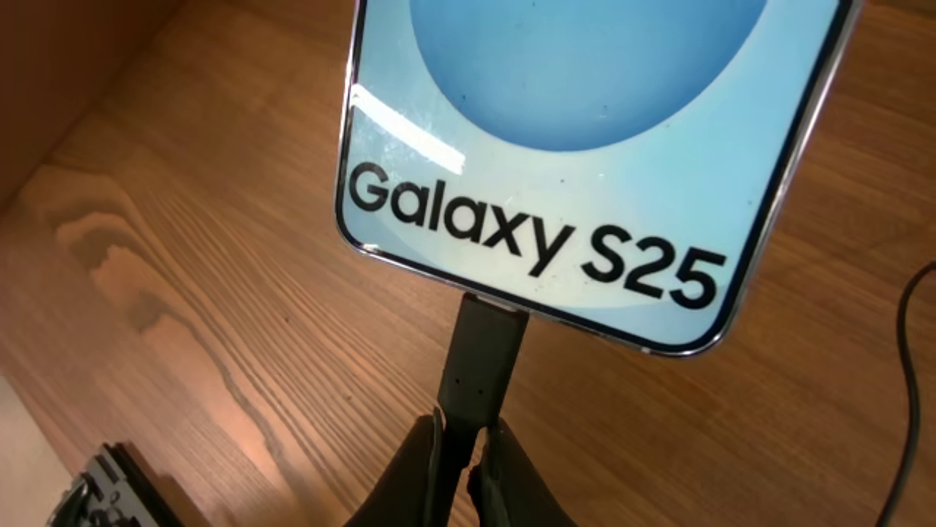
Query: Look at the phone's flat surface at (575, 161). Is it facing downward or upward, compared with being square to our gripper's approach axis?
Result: Up.
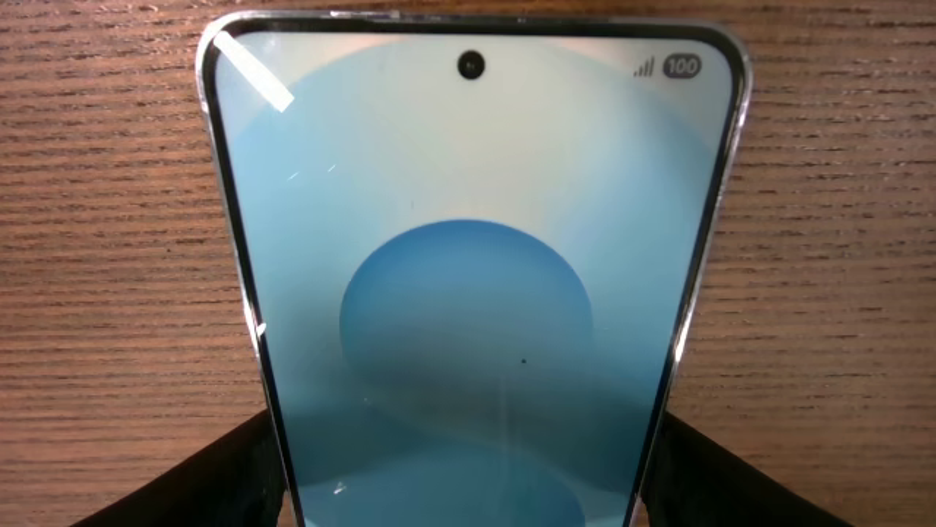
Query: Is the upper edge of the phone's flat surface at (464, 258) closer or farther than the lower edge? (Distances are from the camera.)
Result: Closer.
